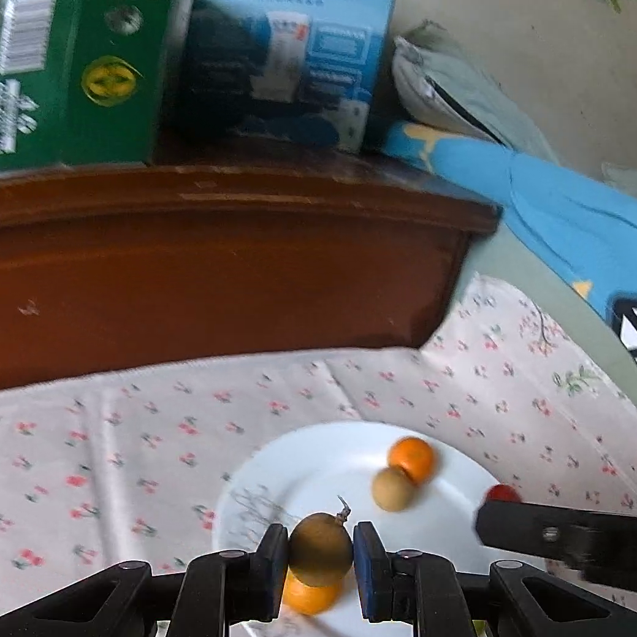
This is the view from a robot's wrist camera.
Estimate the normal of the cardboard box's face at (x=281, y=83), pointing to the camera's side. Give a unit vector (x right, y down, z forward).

x=-0.04, y=0.44, z=-0.90

